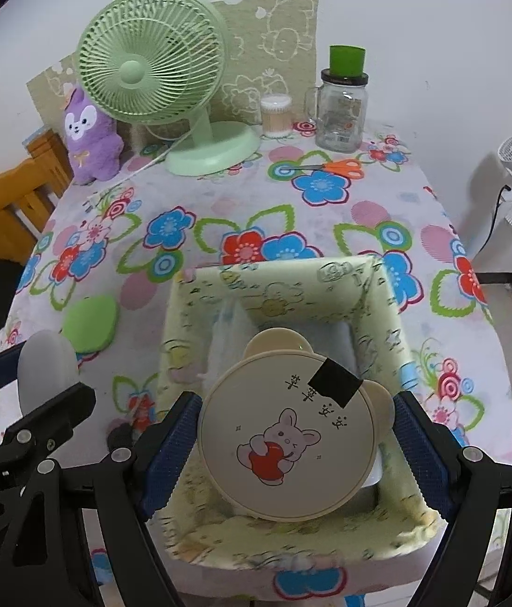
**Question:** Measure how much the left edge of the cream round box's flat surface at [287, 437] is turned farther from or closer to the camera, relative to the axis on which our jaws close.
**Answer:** 1° farther

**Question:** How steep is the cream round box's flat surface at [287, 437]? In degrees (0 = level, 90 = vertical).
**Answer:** 15°

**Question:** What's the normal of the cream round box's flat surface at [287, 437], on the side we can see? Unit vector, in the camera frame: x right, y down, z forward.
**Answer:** (-0.16, -0.25, -0.96)

